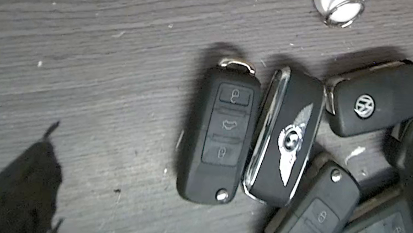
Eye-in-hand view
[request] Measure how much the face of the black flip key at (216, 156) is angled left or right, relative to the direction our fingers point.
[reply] 21 deg right.
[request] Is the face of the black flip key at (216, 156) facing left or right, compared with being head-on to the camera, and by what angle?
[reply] 20 deg right.
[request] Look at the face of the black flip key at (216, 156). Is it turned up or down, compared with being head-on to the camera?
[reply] Down.
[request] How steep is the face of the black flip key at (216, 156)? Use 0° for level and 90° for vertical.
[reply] 3 deg.
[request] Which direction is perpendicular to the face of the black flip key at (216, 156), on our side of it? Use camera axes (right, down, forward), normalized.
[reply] [0.28, 0.38, -0.88]
